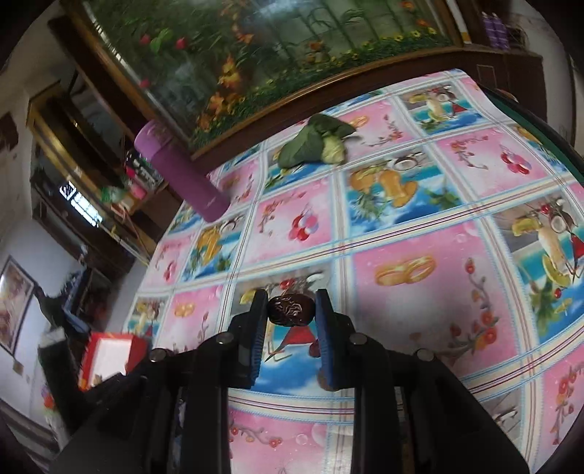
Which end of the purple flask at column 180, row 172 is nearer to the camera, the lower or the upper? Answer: the upper end
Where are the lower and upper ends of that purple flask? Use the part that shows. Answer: column 220, row 217 and column 143, row 127
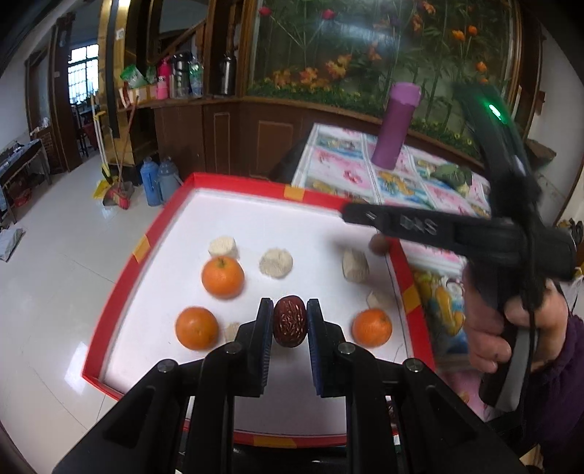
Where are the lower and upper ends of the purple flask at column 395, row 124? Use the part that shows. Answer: column 380, row 167 and column 408, row 81
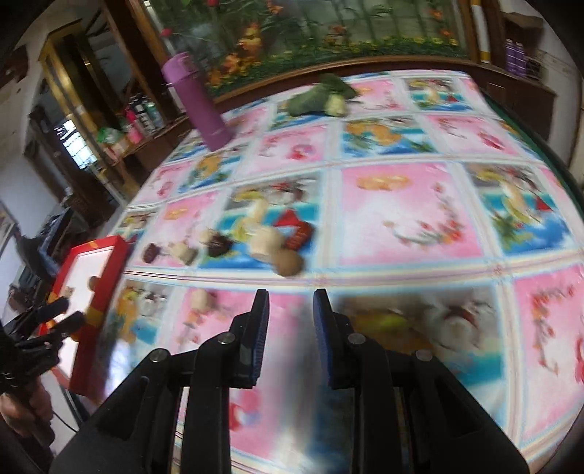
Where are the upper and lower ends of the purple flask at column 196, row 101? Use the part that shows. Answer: column 173, row 56 and column 222, row 147
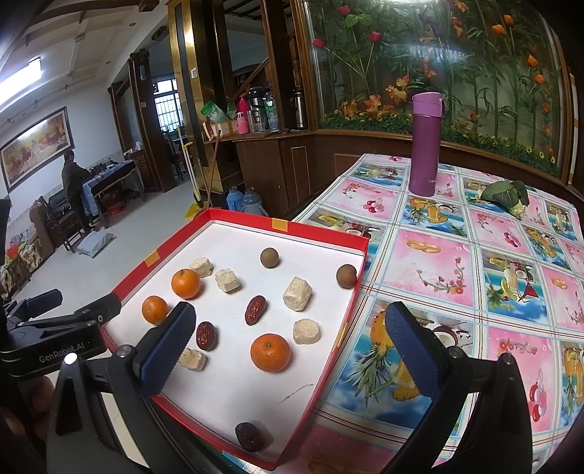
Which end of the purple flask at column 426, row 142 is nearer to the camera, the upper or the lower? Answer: the upper end
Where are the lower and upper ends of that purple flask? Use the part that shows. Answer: column 420, row 195 and column 426, row 90
